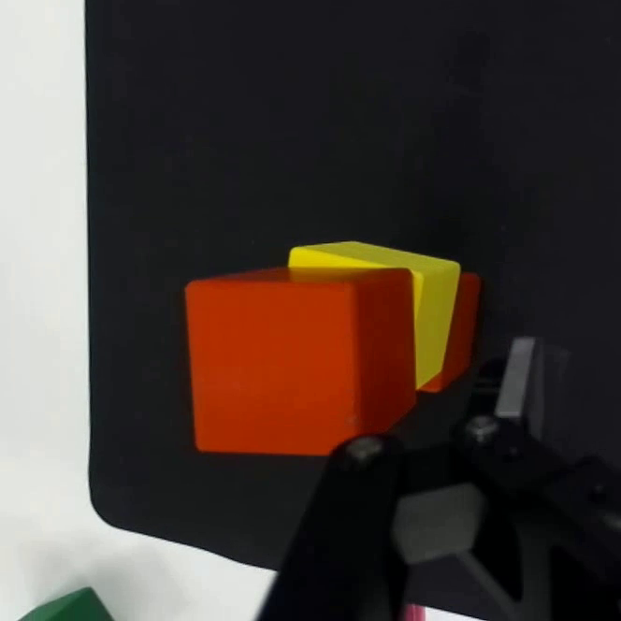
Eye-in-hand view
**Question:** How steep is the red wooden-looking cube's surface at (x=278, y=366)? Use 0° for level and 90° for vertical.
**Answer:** 2 degrees

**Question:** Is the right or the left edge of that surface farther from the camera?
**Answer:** The left edge

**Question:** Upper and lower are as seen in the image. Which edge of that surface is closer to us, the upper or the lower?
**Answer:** The upper edge

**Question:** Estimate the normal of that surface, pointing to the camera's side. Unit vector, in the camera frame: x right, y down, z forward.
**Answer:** (-0.44, 0.24, -0.87)

